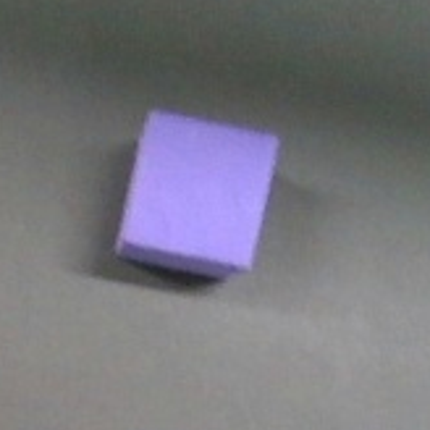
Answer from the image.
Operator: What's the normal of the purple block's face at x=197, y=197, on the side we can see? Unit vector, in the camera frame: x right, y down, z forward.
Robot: x=0.14, y=-0.16, z=-0.98
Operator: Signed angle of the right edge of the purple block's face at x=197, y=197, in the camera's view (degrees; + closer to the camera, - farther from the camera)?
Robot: -7
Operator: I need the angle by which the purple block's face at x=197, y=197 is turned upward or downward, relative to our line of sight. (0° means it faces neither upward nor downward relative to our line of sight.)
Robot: up by 10°
